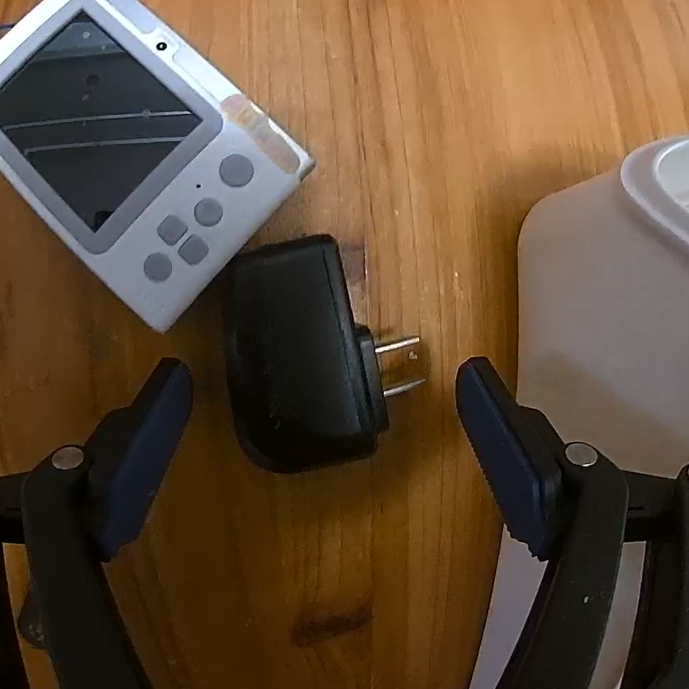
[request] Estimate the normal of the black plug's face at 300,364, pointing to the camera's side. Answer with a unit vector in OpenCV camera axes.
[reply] x=0.20, y=0.12, z=-0.97
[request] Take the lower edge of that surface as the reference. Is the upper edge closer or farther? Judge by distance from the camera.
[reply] Closer.
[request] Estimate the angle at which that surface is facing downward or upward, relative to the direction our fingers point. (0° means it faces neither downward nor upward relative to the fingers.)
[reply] Up by 20 degrees.
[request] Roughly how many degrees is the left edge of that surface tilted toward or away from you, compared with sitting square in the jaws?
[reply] Toward by 8 degrees.
